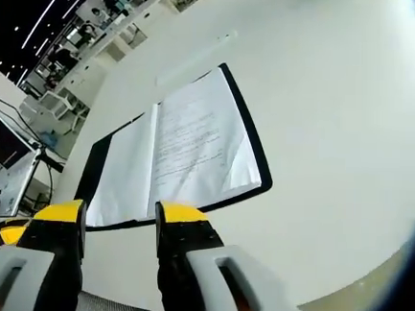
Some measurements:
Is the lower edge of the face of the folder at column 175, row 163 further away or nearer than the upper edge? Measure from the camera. nearer
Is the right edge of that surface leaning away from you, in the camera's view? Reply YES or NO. NO
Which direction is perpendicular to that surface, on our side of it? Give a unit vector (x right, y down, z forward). (-0.49, -0.50, -0.72)
